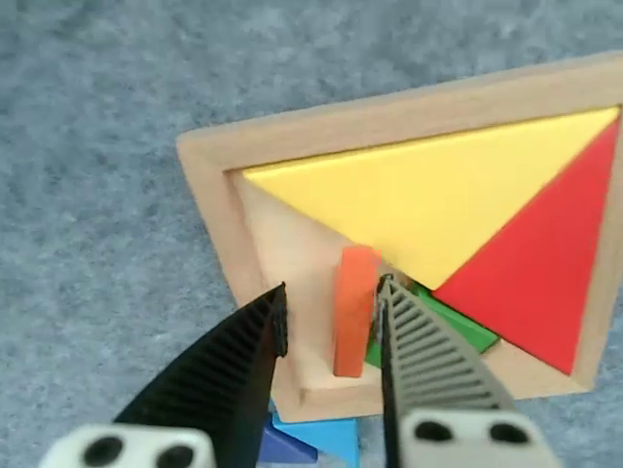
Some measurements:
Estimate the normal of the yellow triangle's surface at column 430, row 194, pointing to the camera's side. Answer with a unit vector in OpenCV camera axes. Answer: x=0.00, y=0.53, z=-0.85
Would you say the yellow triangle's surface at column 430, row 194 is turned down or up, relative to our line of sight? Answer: Down
